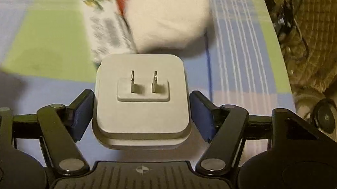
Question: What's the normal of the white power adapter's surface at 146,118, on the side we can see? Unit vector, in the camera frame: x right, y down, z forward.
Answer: x=0.09, y=-0.44, z=-0.90

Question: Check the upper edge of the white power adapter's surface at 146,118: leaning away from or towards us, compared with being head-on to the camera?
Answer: away

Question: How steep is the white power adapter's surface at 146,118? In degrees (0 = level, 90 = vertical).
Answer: 2°

